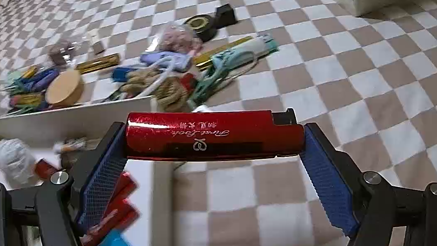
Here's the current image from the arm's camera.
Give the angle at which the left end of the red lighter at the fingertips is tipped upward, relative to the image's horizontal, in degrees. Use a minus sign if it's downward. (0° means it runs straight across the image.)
-1
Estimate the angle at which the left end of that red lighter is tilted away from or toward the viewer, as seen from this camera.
toward by 2 deg
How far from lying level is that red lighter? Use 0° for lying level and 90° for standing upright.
13 deg
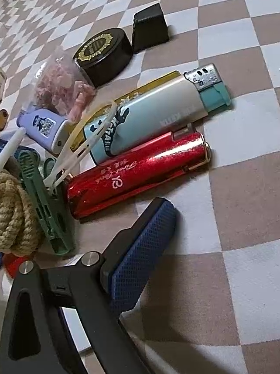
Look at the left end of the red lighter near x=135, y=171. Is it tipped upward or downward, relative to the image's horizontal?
down
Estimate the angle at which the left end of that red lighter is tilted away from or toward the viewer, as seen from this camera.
away by 24 deg
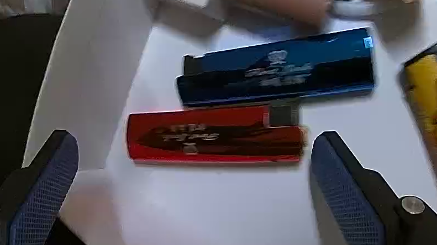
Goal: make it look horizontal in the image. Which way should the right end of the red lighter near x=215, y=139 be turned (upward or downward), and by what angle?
turn it up by 1 deg
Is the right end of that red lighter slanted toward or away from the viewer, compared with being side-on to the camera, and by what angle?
toward by 26 deg
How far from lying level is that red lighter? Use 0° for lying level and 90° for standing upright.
2 deg
